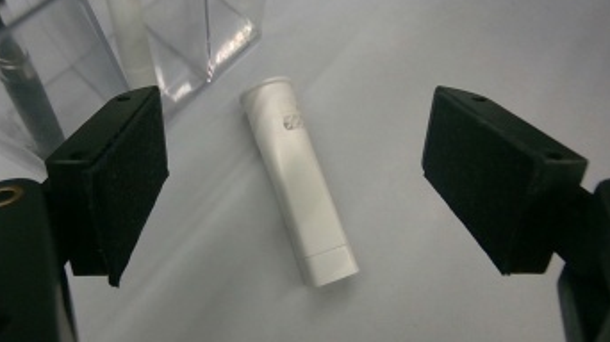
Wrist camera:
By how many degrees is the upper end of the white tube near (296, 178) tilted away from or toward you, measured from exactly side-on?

away by 9°

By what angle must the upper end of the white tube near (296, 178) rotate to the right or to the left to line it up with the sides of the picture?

turn it right by 20°

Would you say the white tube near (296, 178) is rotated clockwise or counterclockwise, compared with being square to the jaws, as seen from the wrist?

CCW

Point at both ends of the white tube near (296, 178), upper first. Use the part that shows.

(261, 81) and (333, 280)

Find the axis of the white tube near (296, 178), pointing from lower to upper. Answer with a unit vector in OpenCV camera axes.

x=-0.34, y=-0.93, z=0.16

